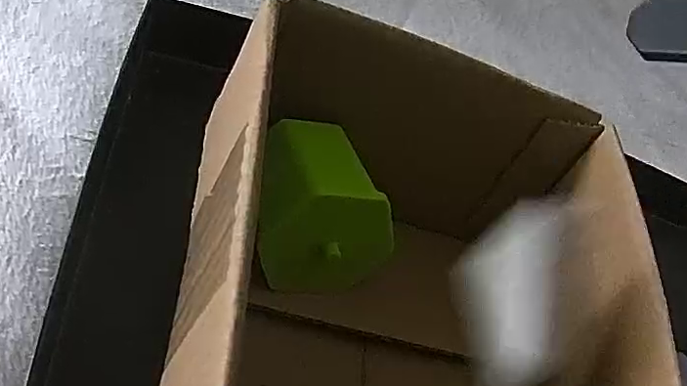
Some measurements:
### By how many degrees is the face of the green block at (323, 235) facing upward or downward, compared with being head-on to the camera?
downward by 40°

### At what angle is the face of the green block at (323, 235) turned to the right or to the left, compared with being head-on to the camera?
to the right by 12°

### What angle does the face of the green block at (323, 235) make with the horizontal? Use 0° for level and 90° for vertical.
77°

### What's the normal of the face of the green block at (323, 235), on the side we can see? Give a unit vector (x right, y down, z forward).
[0.18, 0.59, -0.79]

